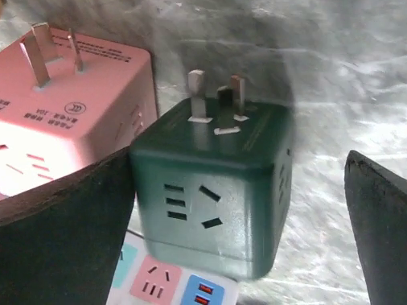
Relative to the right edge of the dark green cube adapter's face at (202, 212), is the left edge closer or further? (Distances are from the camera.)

Further

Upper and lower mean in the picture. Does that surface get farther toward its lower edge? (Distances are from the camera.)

Yes

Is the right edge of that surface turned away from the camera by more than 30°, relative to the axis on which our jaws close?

No

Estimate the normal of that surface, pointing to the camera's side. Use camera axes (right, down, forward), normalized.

[-0.36, 0.49, -0.79]

